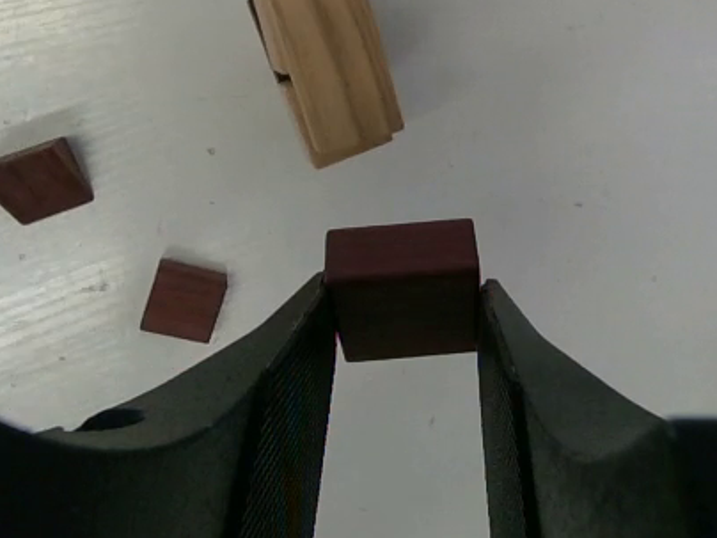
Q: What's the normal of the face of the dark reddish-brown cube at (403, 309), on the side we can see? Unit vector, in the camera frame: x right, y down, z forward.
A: x=-0.01, y=0.77, z=-0.64
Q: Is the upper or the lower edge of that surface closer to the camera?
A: The upper edge.
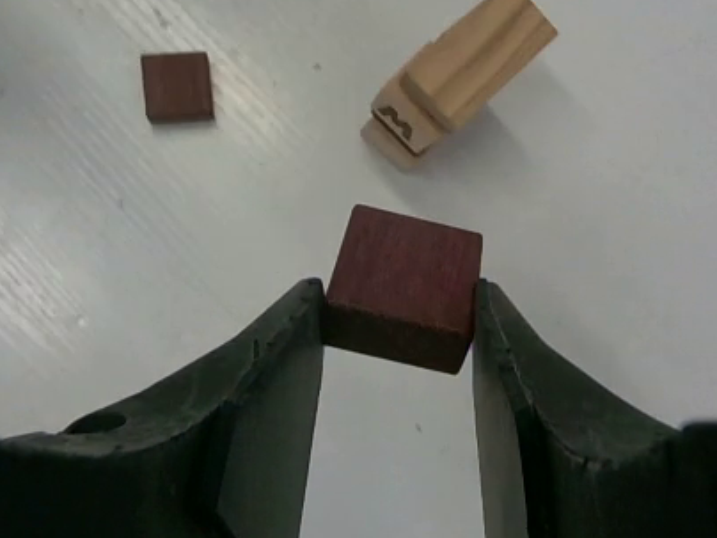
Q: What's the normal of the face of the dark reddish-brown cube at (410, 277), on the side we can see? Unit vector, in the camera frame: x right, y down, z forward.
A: x=0.08, y=-0.58, z=-0.81
